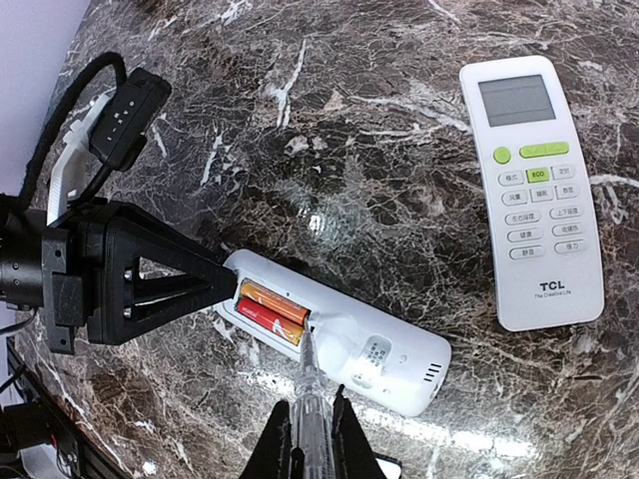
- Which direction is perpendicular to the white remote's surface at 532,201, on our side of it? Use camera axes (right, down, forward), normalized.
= [-0.40, -0.09, -0.91]
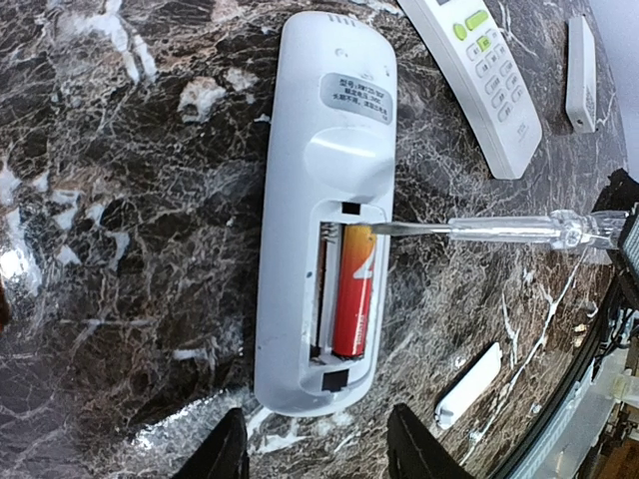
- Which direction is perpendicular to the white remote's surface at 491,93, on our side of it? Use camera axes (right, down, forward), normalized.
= [0.47, 0.10, -0.87]
